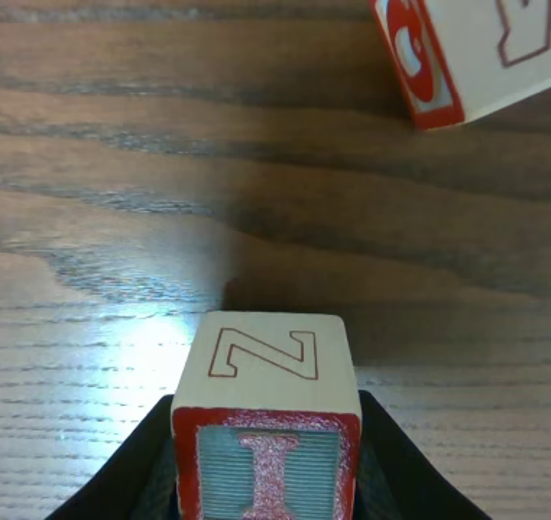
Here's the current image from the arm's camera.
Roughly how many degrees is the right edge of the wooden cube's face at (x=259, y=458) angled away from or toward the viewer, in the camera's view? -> 3 degrees toward the viewer
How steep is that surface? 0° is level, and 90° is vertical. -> 7 degrees
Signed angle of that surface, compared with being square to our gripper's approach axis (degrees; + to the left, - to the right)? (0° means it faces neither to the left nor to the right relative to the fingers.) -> 2
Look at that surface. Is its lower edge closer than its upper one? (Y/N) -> N
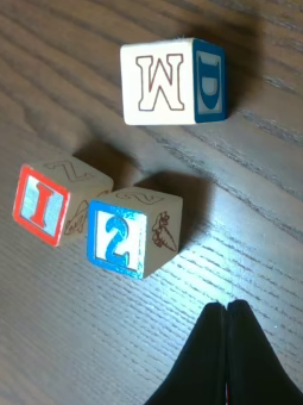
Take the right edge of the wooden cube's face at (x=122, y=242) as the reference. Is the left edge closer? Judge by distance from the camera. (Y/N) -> N
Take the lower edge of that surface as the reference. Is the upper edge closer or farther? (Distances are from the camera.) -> closer
